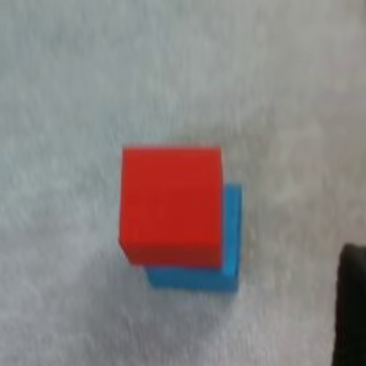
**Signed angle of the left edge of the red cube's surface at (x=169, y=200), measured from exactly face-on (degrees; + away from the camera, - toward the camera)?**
3

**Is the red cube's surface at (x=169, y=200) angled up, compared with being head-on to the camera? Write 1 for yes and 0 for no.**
1

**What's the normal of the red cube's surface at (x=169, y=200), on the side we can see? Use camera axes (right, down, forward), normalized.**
[-0.04, -0.30, -0.95]

